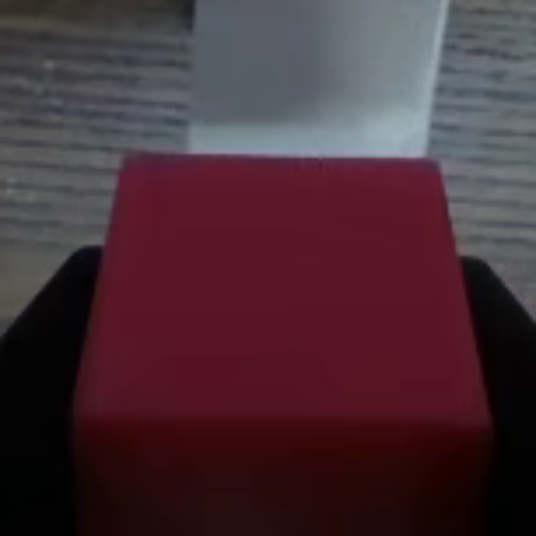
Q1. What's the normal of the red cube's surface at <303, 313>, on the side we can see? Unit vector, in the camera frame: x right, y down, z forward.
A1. x=0.04, y=-0.71, z=-0.71

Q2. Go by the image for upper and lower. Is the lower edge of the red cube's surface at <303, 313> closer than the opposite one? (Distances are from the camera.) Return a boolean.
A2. True

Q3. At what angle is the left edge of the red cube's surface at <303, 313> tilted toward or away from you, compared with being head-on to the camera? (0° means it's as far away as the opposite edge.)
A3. Toward me by 5 degrees.

